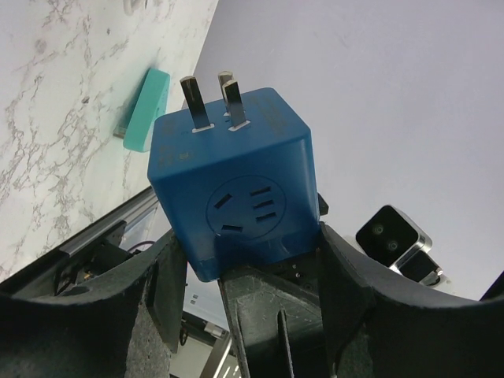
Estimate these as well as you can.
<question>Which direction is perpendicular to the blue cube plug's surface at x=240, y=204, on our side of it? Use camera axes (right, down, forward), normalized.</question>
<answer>[0.20, 0.52, -0.83]</answer>
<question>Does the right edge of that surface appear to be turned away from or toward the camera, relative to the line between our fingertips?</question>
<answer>away</answer>
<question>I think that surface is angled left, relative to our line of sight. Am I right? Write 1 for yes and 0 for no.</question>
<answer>0</answer>
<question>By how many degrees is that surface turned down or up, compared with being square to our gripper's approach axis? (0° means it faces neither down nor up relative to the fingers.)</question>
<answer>18° up</answer>
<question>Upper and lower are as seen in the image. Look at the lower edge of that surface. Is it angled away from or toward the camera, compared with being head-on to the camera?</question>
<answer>away</answer>
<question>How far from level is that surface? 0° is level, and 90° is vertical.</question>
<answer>67°</answer>
